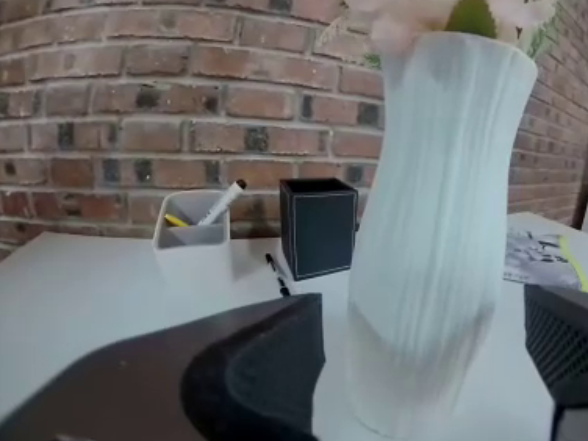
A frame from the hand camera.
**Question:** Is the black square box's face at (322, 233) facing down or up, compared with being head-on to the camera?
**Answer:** Down.

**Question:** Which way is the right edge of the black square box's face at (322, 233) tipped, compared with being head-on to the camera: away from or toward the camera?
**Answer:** Away from the camera.

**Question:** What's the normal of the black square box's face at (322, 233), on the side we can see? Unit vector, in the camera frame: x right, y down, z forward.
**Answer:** [0.17, 0.37, -0.91]

